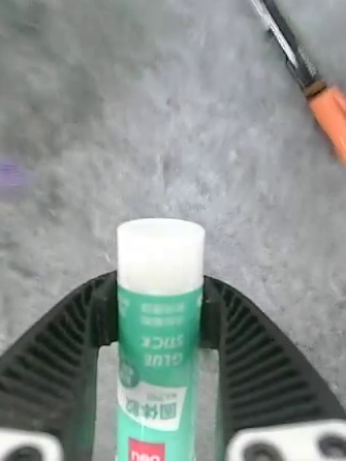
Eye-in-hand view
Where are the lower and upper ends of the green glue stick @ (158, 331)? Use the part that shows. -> (157, 460) and (159, 218)
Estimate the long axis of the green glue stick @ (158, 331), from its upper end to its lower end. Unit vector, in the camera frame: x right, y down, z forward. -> x=-0.01, y=0.99, z=0.16
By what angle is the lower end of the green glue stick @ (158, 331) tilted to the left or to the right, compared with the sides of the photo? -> 0°
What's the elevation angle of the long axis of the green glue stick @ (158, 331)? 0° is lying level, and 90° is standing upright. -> 2°
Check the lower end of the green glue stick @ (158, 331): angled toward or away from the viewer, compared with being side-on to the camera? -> Away
